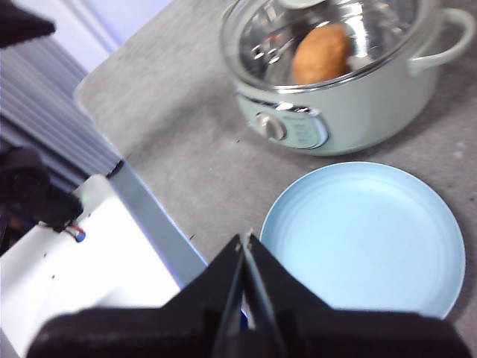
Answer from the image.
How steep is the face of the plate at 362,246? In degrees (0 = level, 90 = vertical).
2 degrees
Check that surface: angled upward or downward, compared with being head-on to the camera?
Up
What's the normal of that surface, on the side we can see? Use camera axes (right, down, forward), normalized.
x=-0.39, y=-0.45, z=-0.80
